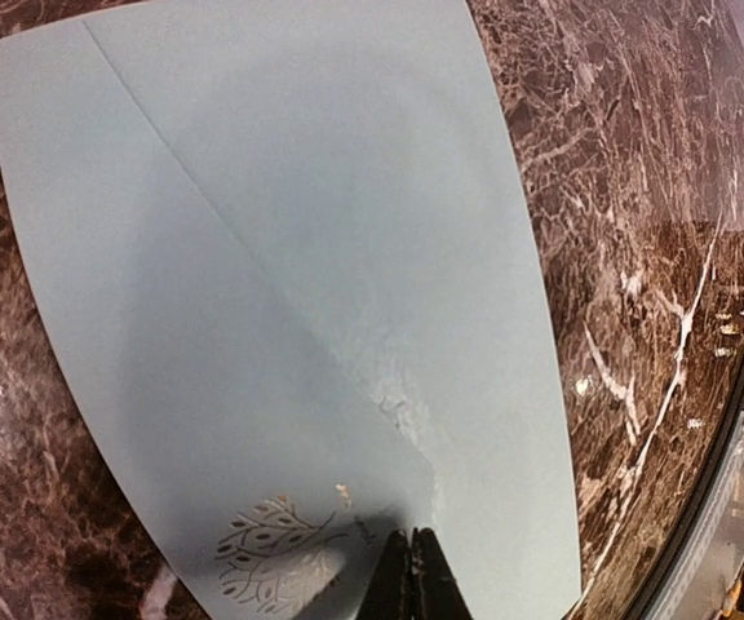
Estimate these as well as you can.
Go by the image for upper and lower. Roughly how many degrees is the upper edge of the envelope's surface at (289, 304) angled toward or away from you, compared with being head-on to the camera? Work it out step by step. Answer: Normal (right, down, forward): [0.50, 0.05, -0.86]
Result: 2° toward me
